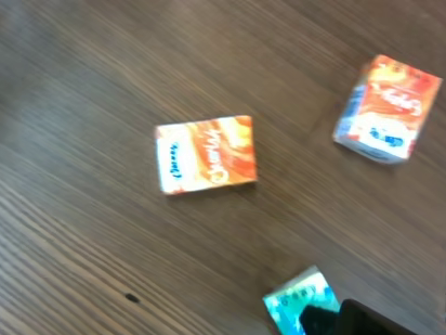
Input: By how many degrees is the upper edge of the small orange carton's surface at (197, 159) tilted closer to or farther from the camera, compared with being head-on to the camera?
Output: farther by 2°
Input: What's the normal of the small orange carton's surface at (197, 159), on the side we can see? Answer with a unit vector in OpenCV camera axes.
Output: [0.19, -0.01, -0.98]
